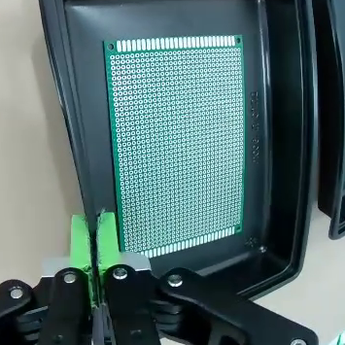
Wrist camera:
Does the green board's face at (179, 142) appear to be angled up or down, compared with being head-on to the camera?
Down.
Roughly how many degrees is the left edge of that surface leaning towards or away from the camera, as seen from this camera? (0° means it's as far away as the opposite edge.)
Towards the camera by 27°.
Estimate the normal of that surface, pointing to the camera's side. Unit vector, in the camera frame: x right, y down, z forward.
(0.42, 0.29, -0.86)
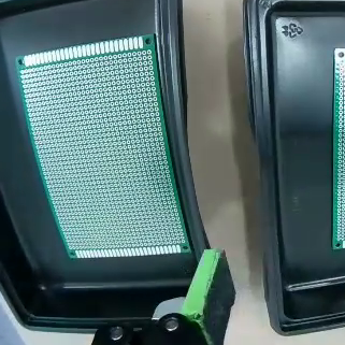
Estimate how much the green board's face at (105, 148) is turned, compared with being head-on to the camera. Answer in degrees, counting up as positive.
-21
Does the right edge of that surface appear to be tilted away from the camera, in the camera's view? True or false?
False.
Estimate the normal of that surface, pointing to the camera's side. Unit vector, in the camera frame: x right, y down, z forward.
(-0.12, 0.40, -0.91)
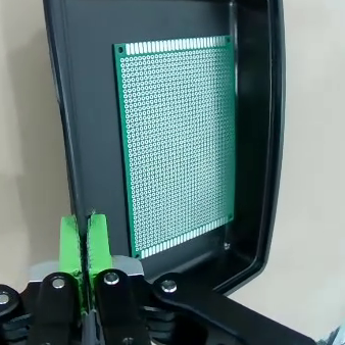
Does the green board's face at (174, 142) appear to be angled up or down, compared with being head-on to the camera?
Down.
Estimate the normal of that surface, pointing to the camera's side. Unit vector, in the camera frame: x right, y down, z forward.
(0.58, 0.28, -0.76)
